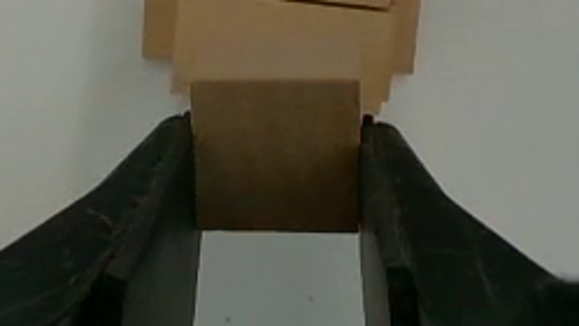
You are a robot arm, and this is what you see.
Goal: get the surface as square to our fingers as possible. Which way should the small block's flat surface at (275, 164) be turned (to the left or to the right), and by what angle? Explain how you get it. Normal (right, down, forward): (-0.02, 0.43, -0.90)
Fingers: (0.01, -0.85, 0.53)
Result: Turn it left by 1°.
